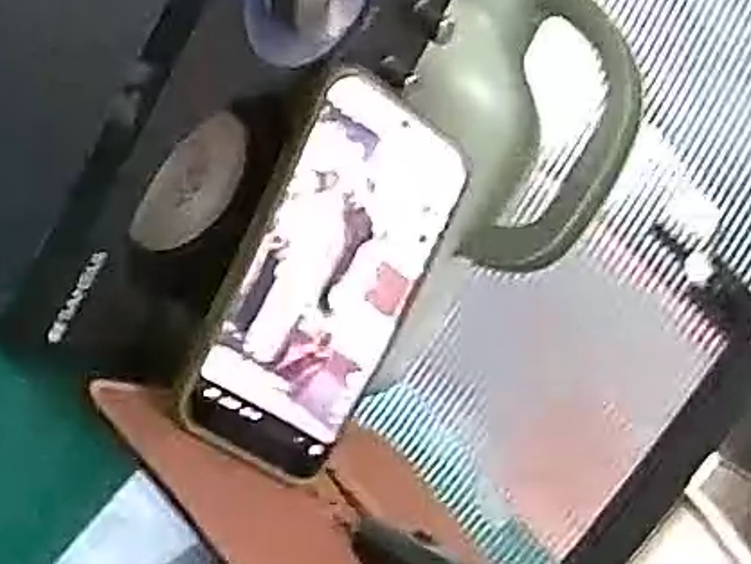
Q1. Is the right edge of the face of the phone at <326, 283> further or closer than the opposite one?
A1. Further

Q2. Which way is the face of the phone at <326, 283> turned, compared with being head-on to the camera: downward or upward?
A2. Downward

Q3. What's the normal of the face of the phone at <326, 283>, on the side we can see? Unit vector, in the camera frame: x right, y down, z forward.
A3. x=0.53, y=0.32, z=-0.79

